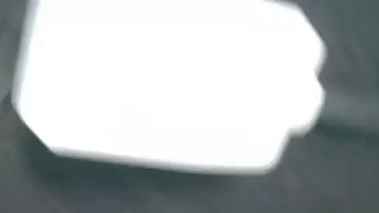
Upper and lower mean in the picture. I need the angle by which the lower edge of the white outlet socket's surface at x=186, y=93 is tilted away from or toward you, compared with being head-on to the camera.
5° away.

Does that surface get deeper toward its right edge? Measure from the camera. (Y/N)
Y

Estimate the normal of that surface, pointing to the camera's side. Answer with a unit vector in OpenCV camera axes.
[0.27, 0.11, -0.96]

